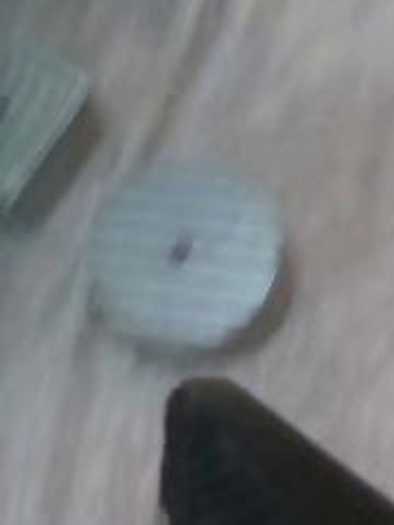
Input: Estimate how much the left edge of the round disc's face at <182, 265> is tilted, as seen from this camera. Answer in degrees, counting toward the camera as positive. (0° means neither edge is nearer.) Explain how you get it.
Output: Normal (right, down, forward): [-0.19, -0.23, -0.95]
Result: -12
